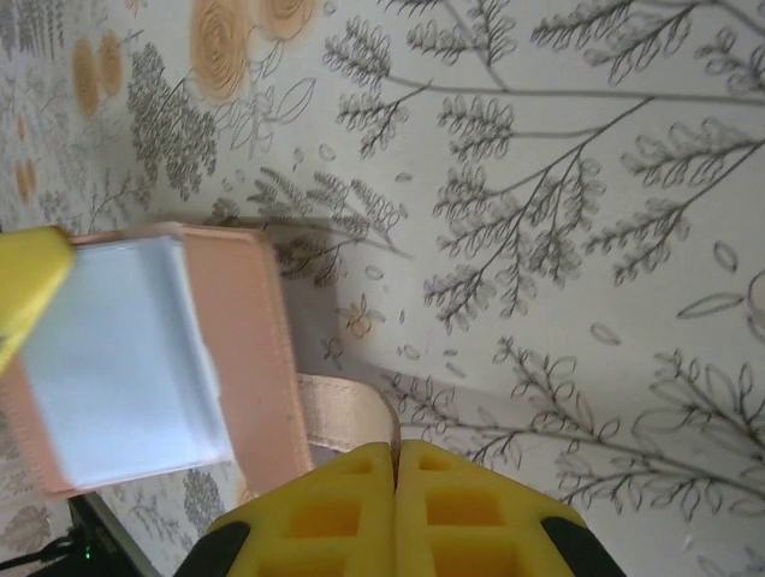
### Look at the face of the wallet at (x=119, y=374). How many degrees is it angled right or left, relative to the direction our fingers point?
6° right

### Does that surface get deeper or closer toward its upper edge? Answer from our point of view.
closer

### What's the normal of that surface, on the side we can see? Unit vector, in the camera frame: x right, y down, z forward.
[0.10, 0.23, -0.97]

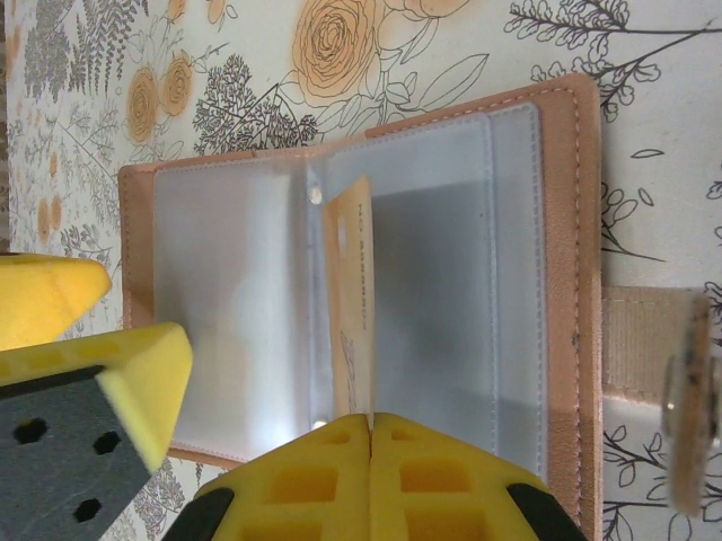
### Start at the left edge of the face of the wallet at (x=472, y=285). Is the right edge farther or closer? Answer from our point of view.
closer

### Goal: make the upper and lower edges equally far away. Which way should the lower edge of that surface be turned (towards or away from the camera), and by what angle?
turn it 4° towards the camera

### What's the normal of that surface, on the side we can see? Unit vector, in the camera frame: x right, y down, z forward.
[-0.66, 0.03, -0.75]

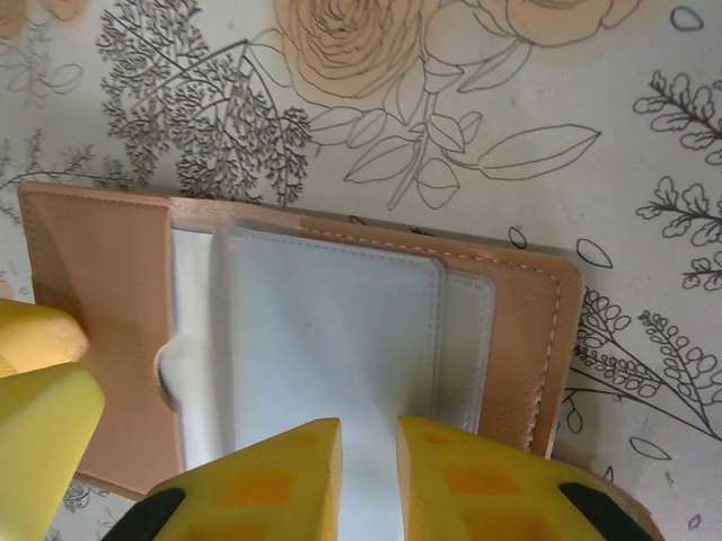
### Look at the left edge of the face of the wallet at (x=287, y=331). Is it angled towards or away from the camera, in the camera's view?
away from the camera

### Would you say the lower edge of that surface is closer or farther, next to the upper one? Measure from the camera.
farther

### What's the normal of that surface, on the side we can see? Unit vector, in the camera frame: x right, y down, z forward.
[-0.44, 0.18, -0.88]

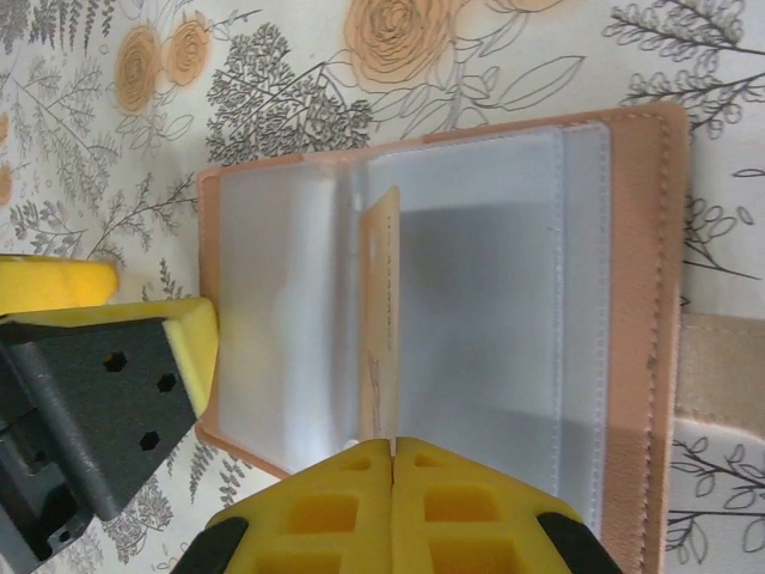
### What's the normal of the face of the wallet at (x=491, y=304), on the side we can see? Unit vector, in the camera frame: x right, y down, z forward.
[-0.54, 0.02, -0.84]

